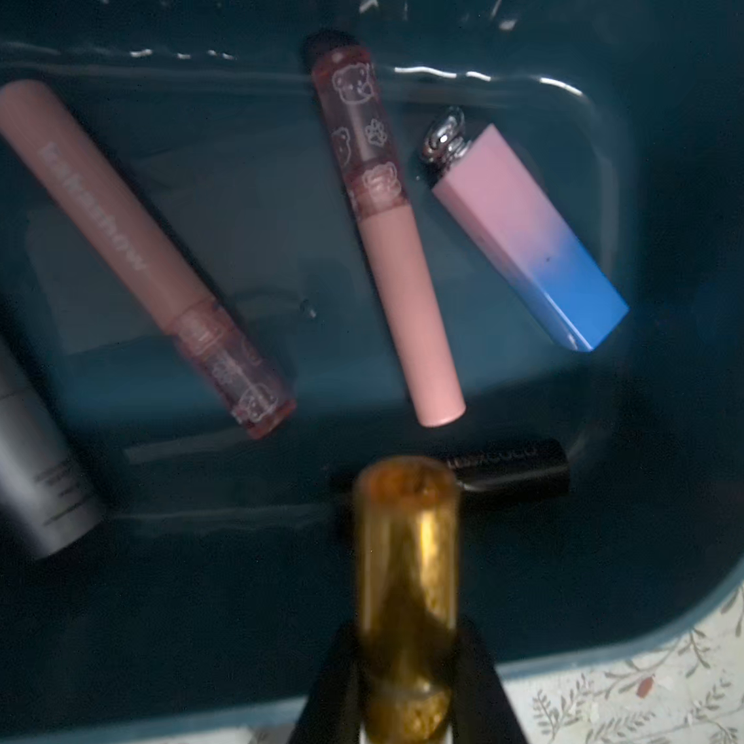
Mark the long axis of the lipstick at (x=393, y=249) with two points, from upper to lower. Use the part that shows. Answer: (x=331, y=27) and (x=442, y=425)
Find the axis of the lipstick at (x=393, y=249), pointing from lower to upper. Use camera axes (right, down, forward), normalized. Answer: x=-0.31, y=-0.93, z=-0.20
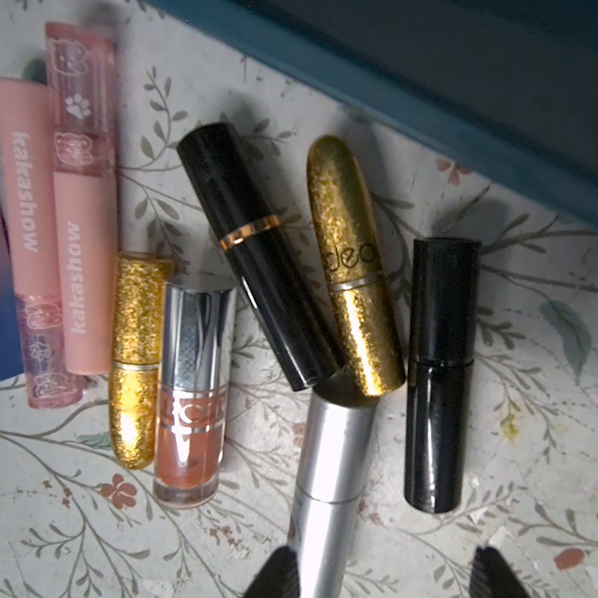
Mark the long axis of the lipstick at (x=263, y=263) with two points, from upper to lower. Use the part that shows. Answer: (x=196, y=128) and (x=321, y=381)
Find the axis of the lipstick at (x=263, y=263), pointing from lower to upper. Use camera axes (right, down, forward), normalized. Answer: x=-0.45, y=-0.89, z=0.00
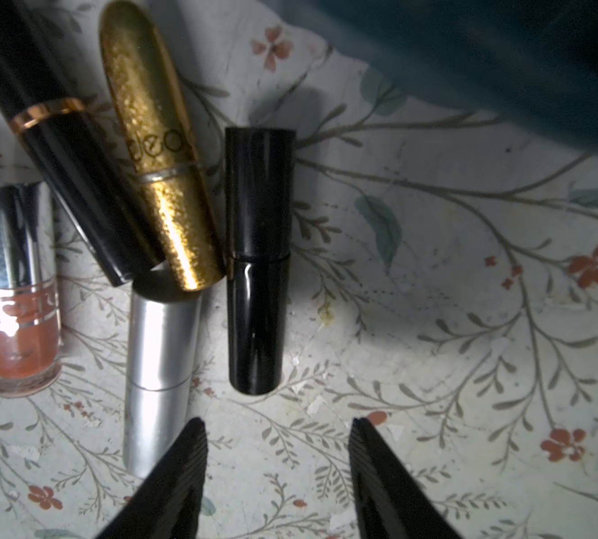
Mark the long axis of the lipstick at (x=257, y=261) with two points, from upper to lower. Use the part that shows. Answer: (x=260, y=128) and (x=253, y=395)
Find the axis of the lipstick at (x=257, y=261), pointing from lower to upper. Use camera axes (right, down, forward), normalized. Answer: x=0.07, y=-0.93, z=-0.36
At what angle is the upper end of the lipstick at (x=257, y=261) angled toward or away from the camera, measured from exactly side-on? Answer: Toward by 23 degrees.
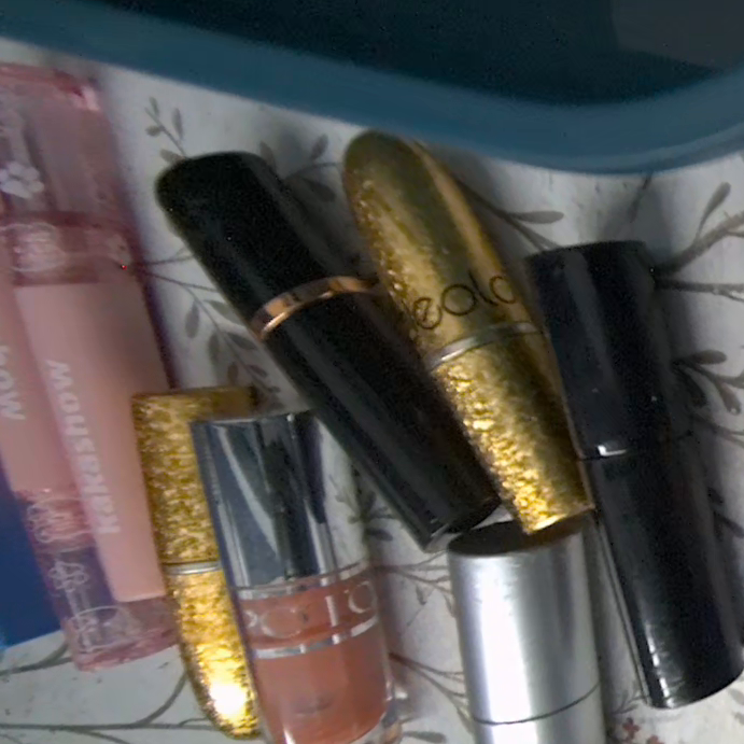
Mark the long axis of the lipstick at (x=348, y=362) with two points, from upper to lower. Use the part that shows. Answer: (x=197, y=156) and (x=471, y=528)
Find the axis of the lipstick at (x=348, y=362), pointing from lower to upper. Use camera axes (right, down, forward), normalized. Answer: x=-0.47, y=-0.80, z=0.38
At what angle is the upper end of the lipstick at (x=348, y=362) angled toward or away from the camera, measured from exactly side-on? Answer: Away by 25 degrees.
